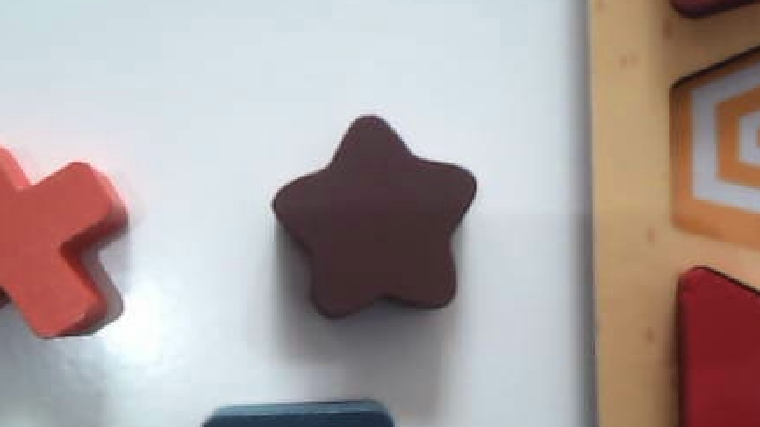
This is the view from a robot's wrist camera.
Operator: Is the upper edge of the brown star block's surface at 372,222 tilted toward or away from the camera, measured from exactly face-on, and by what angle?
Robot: away from the camera by 4°
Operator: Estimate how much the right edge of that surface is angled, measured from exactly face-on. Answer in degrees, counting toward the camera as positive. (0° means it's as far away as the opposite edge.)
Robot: -4
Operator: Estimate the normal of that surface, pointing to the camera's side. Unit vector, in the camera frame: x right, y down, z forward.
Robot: x=0.07, y=-0.08, z=-0.99
